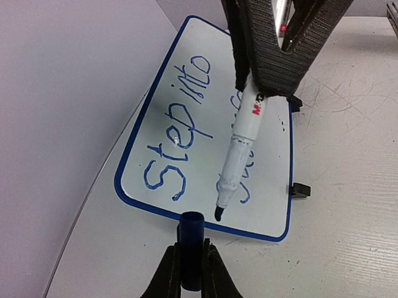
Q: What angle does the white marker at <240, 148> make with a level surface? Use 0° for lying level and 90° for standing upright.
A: 30 deg
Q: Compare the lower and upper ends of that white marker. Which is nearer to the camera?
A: Upper
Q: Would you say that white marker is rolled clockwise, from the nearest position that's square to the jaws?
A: Yes
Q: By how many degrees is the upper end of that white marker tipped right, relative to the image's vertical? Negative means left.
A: 17
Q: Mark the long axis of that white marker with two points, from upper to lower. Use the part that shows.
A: <259, 74> and <216, 220>
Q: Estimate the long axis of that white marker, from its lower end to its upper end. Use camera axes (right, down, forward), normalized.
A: x=0.25, y=-0.95, z=-0.20
